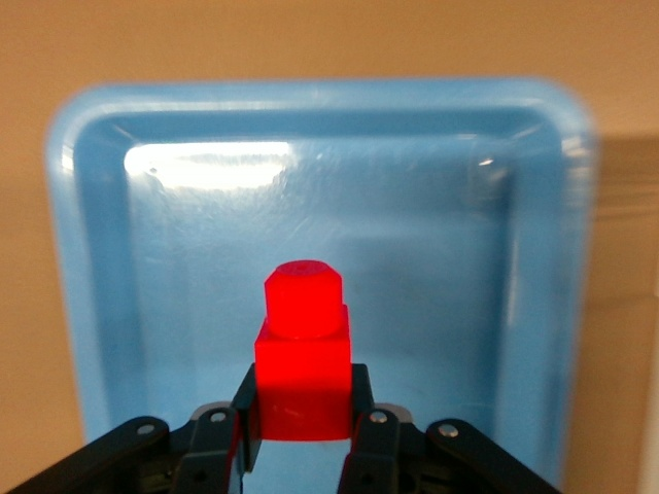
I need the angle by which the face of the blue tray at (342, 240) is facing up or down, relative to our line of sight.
down by 10 degrees
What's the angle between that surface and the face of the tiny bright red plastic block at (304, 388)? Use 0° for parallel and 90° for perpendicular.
5 degrees
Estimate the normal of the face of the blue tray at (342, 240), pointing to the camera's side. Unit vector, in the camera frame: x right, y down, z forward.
(-0.01, 0.18, -0.98)
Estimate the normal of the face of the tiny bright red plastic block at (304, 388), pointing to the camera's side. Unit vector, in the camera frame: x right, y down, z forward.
(0.02, 0.09, -1.00)
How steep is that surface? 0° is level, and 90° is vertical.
5 degrees
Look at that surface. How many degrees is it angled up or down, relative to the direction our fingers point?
down by 1 degree
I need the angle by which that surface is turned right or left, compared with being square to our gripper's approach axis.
right by 2 degrees
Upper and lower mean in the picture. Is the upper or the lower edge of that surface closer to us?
upper
